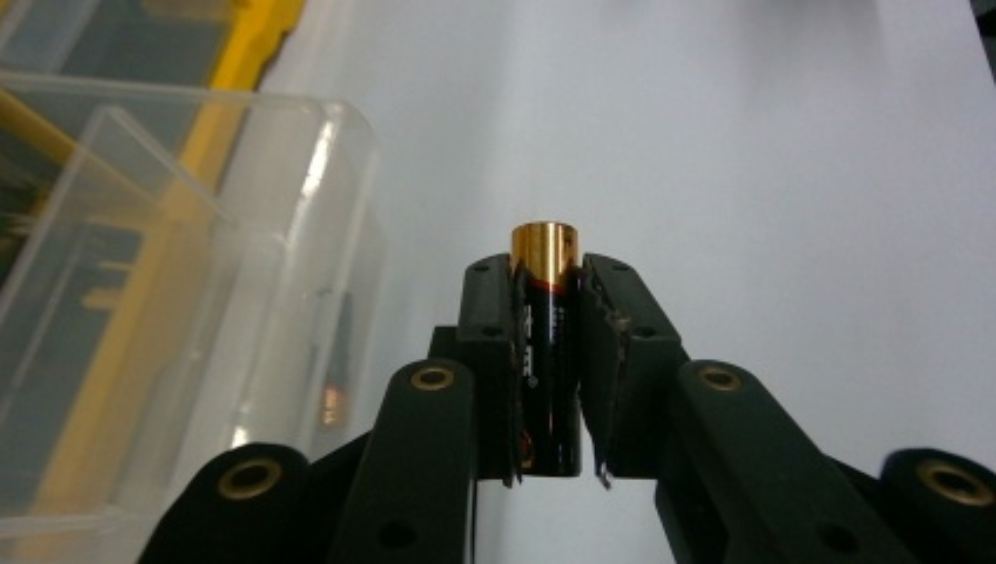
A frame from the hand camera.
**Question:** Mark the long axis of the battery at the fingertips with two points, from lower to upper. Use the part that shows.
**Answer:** (551, 475) and (544, 222)

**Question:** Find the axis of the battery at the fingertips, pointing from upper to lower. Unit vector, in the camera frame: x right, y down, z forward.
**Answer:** x=0.00, y=0.97, z=-0.24

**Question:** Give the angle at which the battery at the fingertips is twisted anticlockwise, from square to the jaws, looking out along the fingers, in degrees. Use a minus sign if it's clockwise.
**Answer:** 0

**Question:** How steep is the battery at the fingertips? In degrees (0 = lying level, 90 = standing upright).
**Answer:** 8 degrees

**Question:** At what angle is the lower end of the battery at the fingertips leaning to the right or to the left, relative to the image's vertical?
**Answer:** 2 degrees to the right

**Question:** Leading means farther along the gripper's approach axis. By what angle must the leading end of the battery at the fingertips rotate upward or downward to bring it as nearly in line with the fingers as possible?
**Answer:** turn it 58 degrees downward

